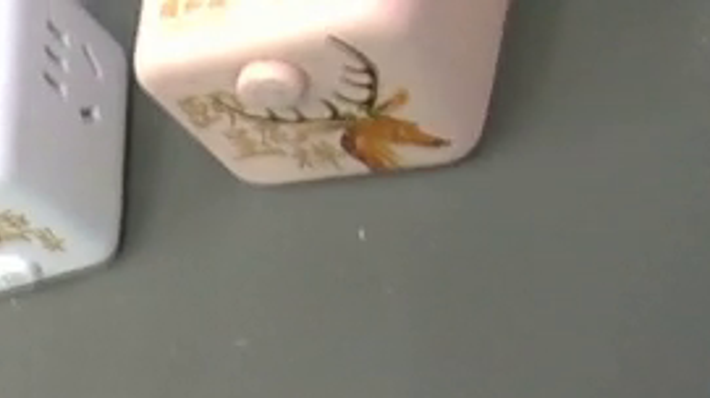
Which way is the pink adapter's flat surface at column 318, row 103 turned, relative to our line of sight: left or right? left
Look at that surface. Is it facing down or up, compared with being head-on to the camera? down
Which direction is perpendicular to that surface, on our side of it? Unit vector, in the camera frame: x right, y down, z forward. [-0.12, 0.89, -0.44]
